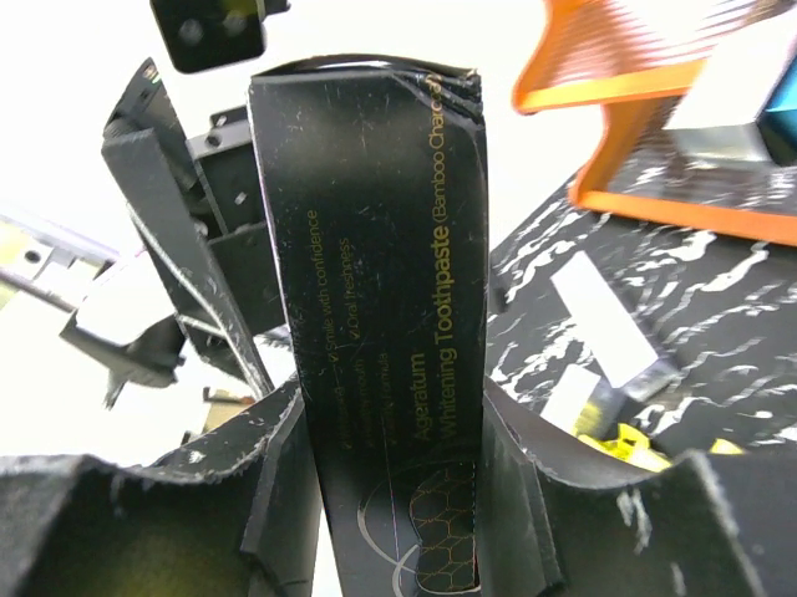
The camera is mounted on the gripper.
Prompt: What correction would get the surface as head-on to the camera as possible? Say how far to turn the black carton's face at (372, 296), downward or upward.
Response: turn it 21 deg upward

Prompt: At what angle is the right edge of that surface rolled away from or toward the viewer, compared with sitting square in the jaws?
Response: 1 deg away from the viewer

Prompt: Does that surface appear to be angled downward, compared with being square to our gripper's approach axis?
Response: no

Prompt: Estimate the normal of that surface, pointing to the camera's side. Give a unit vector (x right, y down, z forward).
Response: [0.02, 0.37, -0.93]

